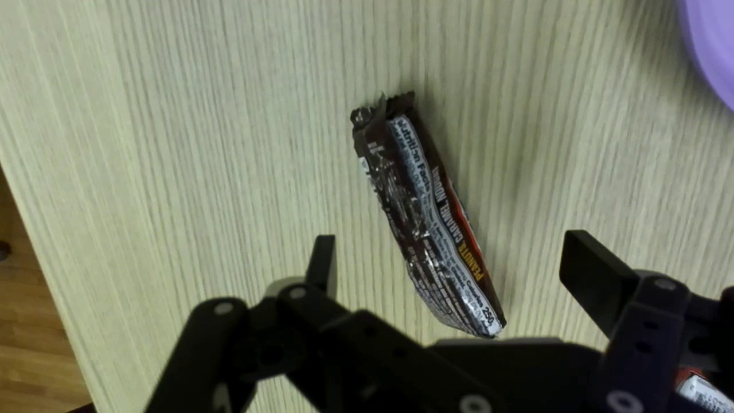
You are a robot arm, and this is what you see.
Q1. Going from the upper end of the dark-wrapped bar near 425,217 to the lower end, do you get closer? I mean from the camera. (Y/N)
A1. N

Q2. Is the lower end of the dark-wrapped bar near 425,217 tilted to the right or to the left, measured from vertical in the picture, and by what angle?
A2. To the right by 23 degrees.

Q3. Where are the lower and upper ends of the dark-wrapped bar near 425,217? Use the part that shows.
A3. 478,343 and 376,99

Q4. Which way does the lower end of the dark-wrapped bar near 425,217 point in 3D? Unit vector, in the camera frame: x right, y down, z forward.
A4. [0.40, 0.88, 0.24]

